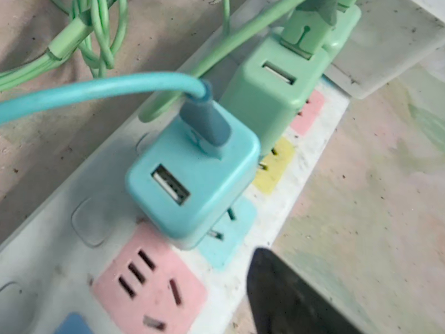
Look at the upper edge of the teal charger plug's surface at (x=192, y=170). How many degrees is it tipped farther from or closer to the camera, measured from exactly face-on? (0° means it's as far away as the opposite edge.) farther by 16 degrees
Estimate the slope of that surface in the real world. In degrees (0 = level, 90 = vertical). 23 degrees
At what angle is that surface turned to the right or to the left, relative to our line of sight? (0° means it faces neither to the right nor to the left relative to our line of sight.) right by 3 degrees
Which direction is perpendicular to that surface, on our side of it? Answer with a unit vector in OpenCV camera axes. (0.12, -0.29, -0.95)
